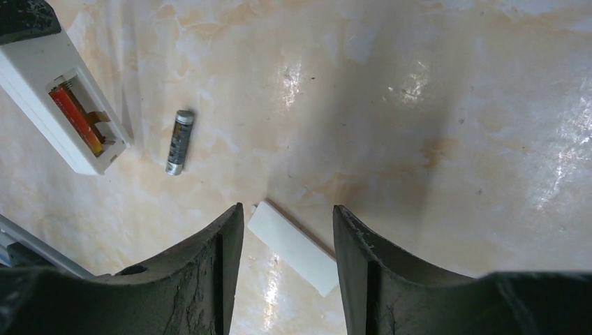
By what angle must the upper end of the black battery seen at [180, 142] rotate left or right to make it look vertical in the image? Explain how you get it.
Ends: upper [186, 108]; lower [173, 175]
Result: Turn it 11 deg left.
